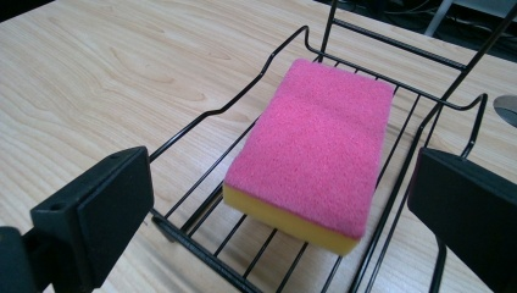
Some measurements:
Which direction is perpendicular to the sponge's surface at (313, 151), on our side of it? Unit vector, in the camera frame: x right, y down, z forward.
[0.03, -0.59, -0.81]
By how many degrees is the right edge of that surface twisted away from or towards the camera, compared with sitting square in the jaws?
away by 1°
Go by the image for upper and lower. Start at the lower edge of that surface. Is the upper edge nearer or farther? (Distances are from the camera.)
farther
